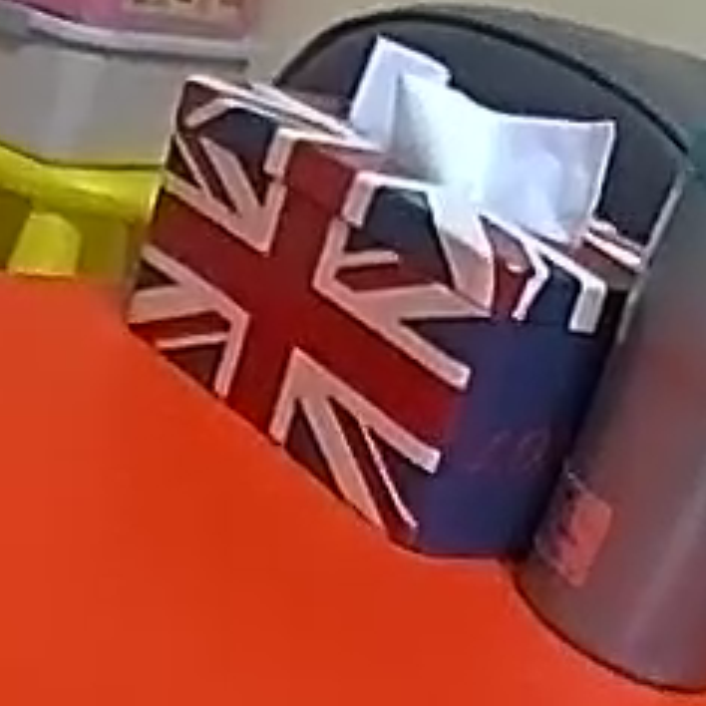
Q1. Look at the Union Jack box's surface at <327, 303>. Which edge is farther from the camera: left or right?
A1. Left

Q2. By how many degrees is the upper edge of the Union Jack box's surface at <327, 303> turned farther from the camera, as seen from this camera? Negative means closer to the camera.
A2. 5

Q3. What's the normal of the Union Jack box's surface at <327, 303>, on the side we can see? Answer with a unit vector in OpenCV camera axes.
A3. x=-0.75, y=-0.04, z=-0.65

